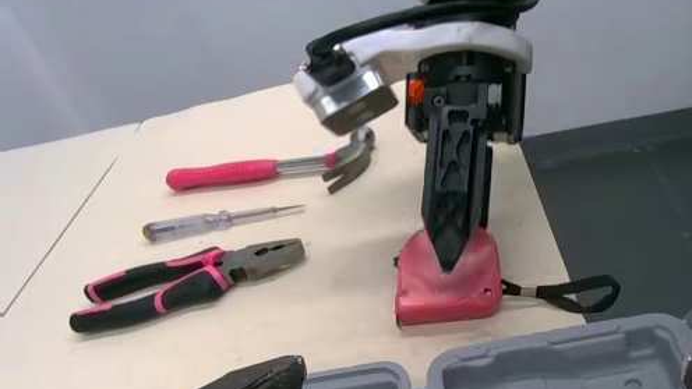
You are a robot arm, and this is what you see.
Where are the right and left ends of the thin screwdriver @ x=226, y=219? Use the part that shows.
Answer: x=303, y=206 and x=143, y=234
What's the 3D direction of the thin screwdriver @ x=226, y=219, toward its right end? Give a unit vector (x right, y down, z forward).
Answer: (0.96, -0.18, -0.20)
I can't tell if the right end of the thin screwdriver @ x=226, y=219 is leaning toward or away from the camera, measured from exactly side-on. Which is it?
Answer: toward the camera
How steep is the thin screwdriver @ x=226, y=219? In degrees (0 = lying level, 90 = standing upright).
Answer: 3 degrees
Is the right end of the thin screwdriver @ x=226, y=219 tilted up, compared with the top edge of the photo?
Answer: yes
